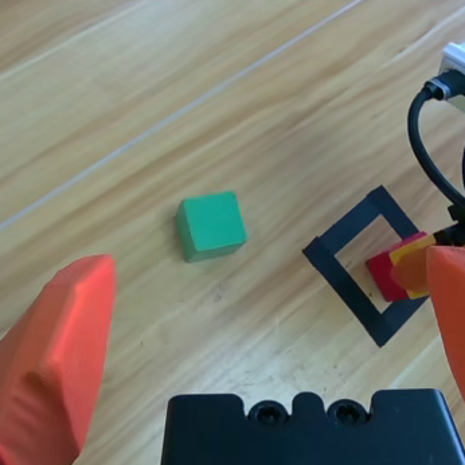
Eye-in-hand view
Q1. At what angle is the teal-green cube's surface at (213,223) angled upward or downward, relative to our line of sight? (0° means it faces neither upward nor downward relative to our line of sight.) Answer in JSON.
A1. {"direction": "up", "degrees": 17}

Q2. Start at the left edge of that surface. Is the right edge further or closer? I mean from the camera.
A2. Further

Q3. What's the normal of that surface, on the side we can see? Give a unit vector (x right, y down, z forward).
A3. [0.22, -0.27, -0.94]

